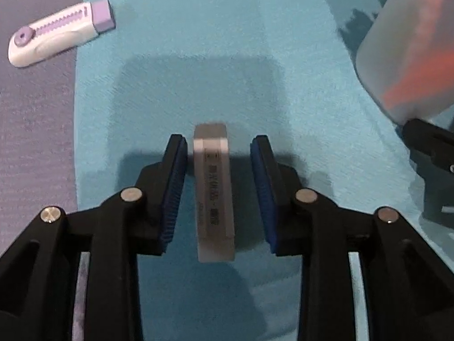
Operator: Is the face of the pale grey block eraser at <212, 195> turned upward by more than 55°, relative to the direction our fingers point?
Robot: No.
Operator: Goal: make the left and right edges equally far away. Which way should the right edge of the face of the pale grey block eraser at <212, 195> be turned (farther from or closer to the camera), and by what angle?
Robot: Turn it closer to the camera by 1°.
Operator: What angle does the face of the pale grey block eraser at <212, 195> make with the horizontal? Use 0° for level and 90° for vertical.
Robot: 2°.
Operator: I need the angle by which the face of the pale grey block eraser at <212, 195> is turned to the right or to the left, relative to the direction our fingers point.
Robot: To the right by 3°.
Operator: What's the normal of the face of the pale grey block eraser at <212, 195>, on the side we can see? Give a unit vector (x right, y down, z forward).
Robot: x=0.06, y=-0.16, z=-0.98
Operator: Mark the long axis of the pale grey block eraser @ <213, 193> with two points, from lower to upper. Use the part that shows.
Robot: <217, 262> and <210, 123>
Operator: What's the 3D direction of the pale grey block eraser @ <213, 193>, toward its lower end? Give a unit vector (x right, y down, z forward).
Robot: x=0.07, y=0.98, z=-0.16
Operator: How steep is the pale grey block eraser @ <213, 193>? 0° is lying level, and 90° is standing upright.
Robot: 0°.
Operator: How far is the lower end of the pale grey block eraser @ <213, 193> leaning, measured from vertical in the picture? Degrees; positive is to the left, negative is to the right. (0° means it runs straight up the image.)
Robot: -3
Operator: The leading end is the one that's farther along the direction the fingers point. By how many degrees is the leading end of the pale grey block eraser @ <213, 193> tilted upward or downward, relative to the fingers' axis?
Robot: Upward by 45°.
